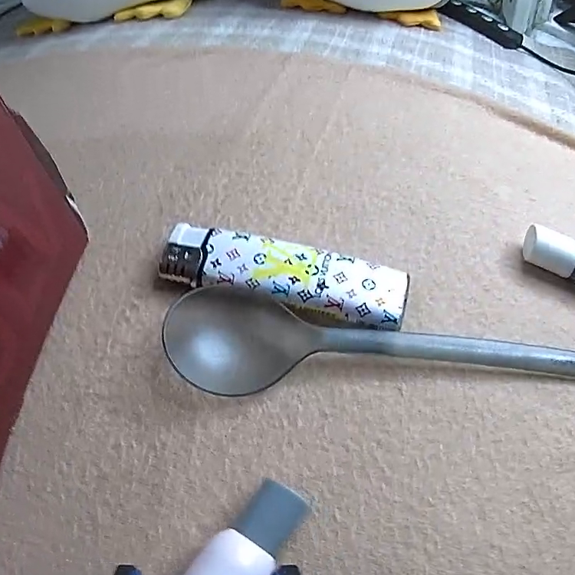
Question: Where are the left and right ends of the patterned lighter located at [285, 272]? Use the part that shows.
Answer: [163, 242] and [404, 311]

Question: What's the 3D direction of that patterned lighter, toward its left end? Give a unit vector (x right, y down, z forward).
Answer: (-0.94, -0.27, 0.18)

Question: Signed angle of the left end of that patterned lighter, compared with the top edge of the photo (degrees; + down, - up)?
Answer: -16

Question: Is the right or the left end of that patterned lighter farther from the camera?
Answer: The left end

